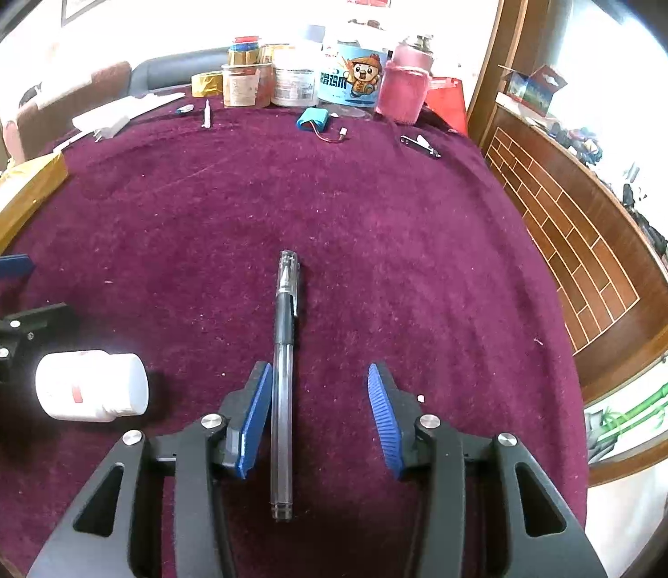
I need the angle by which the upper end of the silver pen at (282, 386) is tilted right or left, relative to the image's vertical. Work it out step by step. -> Ends: upper (290, 250); lower (280, 520)
Result: right by 2°
